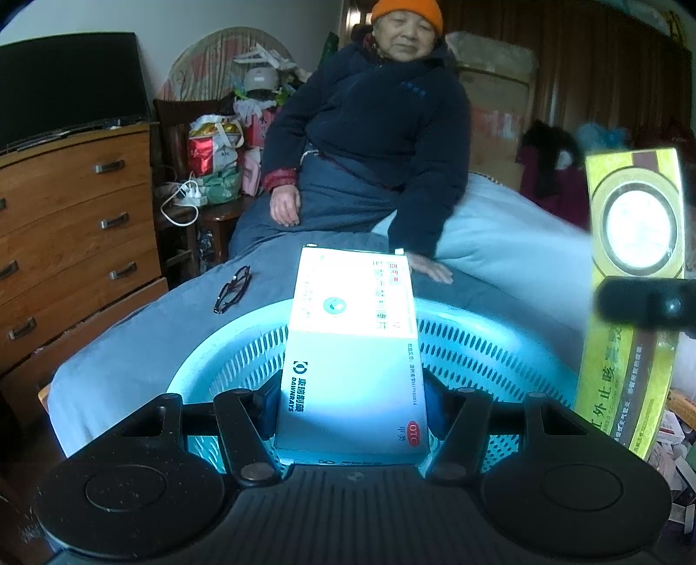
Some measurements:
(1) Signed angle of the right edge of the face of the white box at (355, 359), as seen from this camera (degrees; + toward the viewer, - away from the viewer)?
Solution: -4
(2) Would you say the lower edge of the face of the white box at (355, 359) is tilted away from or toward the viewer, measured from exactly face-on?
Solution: Toward.
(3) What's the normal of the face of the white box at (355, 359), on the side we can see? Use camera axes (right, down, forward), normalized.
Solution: (0.05, -0.65, -0.76)
